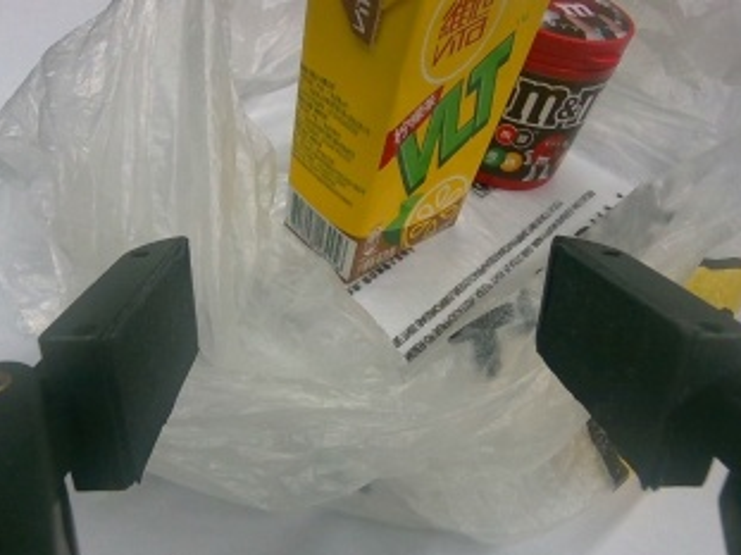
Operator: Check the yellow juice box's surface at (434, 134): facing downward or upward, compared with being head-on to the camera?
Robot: Downward
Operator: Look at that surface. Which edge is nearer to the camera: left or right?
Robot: The left edge
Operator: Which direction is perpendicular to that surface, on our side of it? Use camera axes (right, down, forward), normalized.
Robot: x=0.67, y=0.63, z=-0.41
